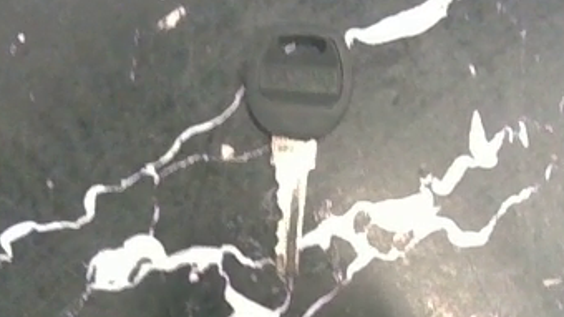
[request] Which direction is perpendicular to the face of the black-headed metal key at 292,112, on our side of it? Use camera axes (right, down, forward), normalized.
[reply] x=-0.02, y=-0.14, z=-0.99
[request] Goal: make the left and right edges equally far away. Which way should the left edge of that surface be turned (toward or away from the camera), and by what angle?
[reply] Turn it toward the camera by 1°.
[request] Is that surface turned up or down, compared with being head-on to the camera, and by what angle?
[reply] Up by 12°.
